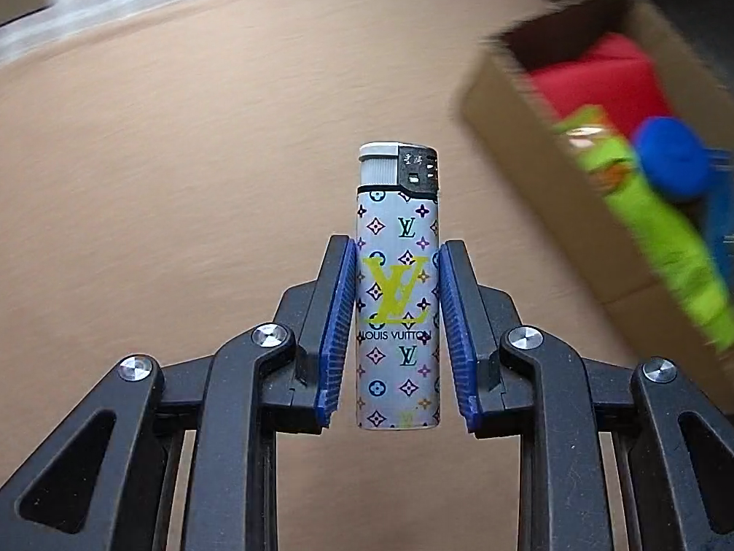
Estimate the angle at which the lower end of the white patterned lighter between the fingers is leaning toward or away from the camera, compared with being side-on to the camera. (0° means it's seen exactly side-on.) 4 degrees toward
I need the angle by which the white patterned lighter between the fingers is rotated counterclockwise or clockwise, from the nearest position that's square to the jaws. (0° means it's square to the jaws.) 1 degree counterclockwise
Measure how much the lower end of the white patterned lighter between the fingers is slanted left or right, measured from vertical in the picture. 0 degrees
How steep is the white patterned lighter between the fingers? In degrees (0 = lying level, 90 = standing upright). 9 degrees
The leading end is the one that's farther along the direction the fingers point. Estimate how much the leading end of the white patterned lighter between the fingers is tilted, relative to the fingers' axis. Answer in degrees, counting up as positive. 51
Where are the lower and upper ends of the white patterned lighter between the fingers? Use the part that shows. (x=398, y=430) and (x=396, y=142)
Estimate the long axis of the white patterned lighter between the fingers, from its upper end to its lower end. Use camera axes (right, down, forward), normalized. (-0.01, 1.00, -0.09)
